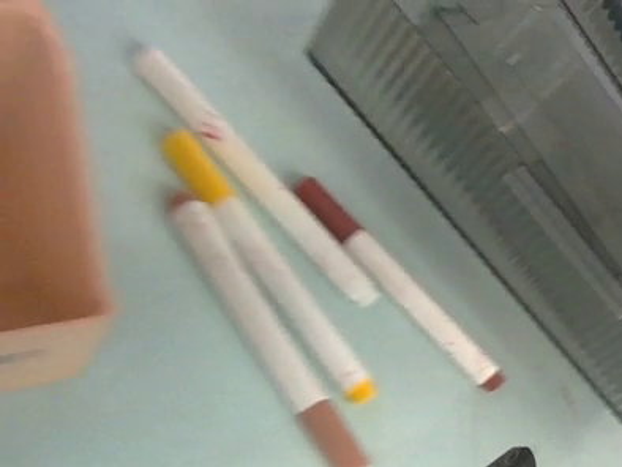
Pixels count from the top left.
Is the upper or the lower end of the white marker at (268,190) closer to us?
Lower.

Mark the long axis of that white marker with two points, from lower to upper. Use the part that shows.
(371,303) and (140,50)

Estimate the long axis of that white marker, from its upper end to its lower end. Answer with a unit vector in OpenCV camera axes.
(0.62, 0.76, -0.19)

